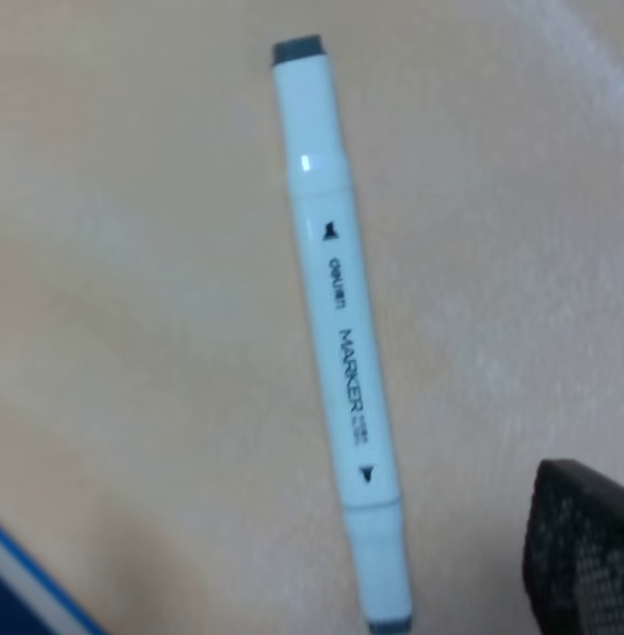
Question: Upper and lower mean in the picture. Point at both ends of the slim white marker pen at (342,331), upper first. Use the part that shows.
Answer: (294,39) and (394,633)

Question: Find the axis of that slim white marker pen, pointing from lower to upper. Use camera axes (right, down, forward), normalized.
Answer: (-0.17, -0.97, -0.16)

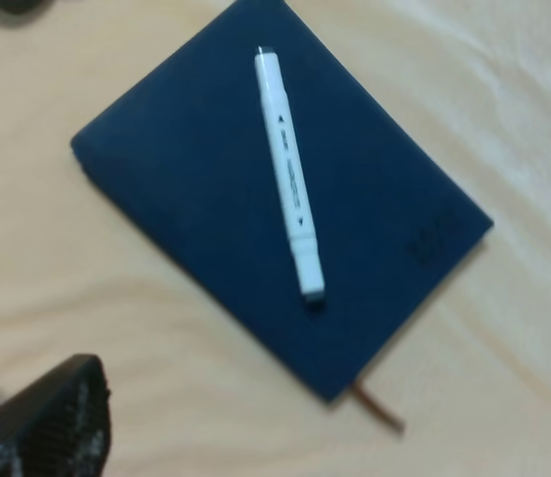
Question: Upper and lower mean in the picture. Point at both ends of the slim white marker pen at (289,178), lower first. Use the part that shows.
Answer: (315,302) and (262,46)

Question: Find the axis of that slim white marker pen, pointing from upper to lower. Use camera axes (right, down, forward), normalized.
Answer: (0.19, 0.98, -0.11)

